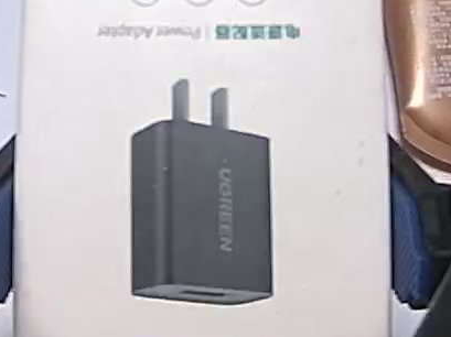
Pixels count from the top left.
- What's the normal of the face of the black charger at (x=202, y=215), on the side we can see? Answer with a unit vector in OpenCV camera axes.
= x=0.02, y=-0.05, z=-1.00
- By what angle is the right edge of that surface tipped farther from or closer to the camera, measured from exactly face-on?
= 0°.
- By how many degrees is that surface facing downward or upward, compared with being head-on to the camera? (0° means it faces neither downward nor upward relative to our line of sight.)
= 0°.
